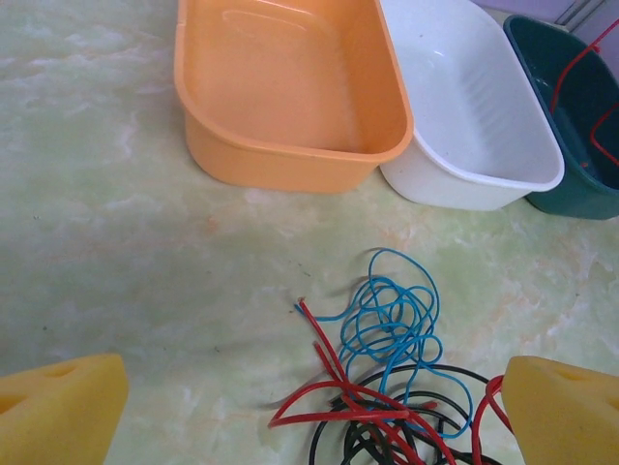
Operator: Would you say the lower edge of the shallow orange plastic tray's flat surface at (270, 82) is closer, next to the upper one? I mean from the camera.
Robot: yes
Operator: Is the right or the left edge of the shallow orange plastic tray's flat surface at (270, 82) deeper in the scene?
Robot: right
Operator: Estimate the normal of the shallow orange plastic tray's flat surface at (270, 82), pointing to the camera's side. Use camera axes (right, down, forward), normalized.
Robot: x=0.32, y=-0.43, z=-0.84
